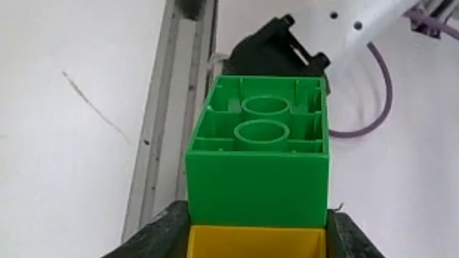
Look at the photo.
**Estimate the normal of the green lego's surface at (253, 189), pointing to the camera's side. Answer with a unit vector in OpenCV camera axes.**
[-0.16, 0.45, -0.88]

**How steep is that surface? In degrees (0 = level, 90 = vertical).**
67°.

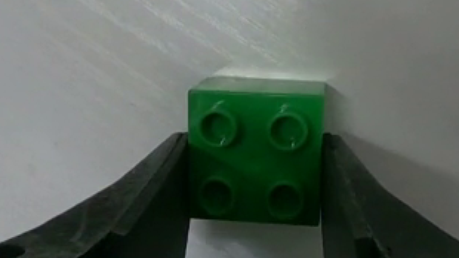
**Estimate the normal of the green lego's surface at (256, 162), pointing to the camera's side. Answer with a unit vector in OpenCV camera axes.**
[-0.15, 0.25, -0.96]

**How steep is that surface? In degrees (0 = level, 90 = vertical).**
3°.

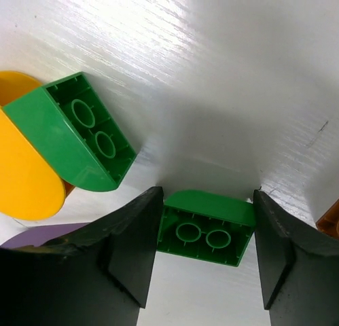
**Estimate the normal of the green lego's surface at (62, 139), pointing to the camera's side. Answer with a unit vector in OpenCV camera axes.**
[-0.14, 0.45, -0.88]

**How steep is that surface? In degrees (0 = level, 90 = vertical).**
1°.

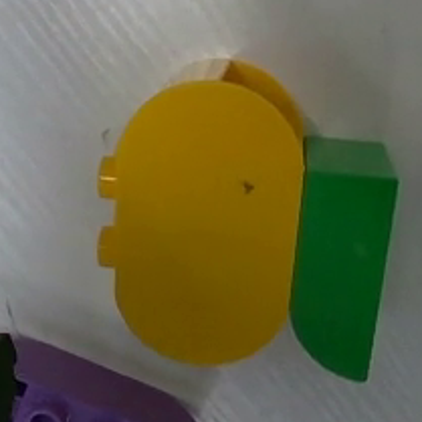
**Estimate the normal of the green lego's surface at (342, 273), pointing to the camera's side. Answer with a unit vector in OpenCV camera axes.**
[-0.09, 0.30, -0.95]

